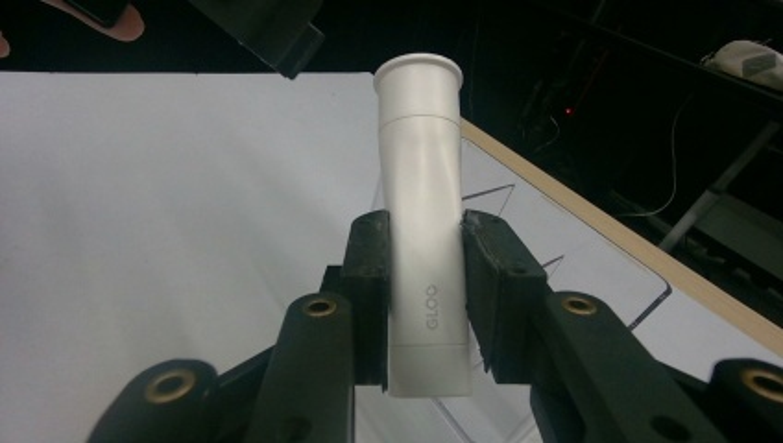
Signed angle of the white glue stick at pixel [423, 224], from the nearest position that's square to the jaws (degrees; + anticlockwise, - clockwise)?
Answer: 2
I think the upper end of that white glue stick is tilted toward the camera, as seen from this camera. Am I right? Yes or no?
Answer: No
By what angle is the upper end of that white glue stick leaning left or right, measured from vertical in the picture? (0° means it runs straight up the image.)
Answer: 3 degrees left
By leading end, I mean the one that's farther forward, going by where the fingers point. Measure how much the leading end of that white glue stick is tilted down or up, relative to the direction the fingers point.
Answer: 54 degrees up
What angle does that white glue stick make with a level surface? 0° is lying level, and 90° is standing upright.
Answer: 33 degrees
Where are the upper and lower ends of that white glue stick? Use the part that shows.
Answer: [415, 54] and [432, 396]
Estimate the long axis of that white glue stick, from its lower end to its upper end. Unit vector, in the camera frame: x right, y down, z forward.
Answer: x=-0.02, y=-0.95, z=0.30
